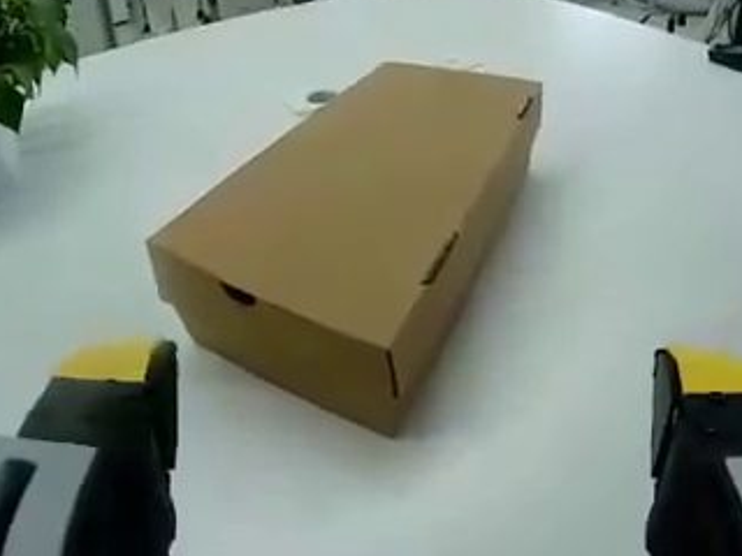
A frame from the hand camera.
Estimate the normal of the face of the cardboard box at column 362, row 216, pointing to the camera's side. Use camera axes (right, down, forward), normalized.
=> x=-0.08, y=-0.71, z=-0.70
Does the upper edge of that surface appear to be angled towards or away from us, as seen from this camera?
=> away
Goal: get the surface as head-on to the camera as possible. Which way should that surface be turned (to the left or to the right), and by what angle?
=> turn it 8° right
